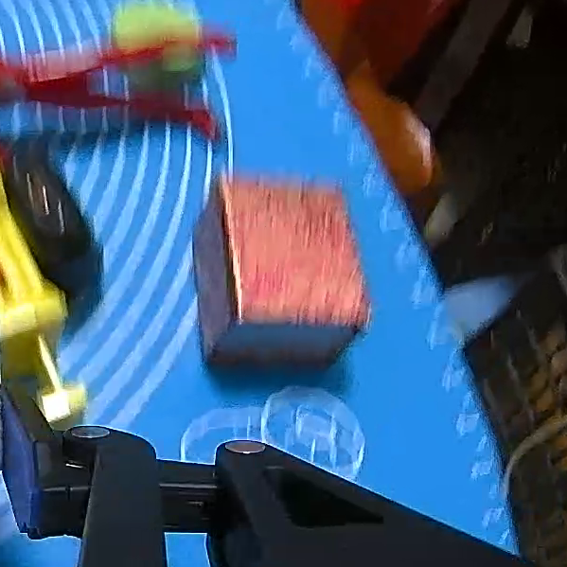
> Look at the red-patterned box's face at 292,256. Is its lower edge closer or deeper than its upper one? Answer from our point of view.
closer
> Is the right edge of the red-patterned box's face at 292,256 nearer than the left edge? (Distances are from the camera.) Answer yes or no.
no
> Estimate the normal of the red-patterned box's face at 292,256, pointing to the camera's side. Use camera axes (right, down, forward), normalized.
x=0.34, y=-0.50, z=-0.80
